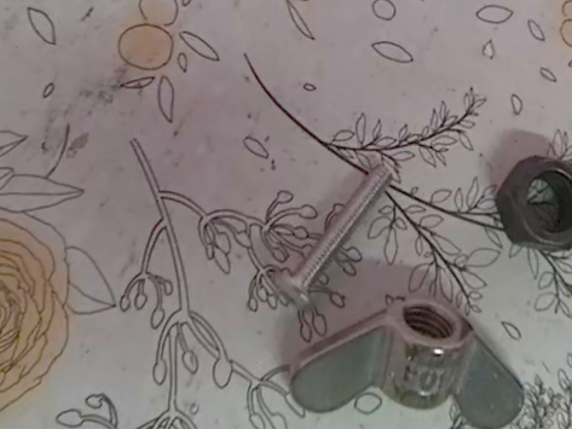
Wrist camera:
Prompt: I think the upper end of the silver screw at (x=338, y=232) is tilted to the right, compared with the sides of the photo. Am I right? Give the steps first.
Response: Ends: upper (x=388, y=165); lower (x=285, y=303)
Result: Yes

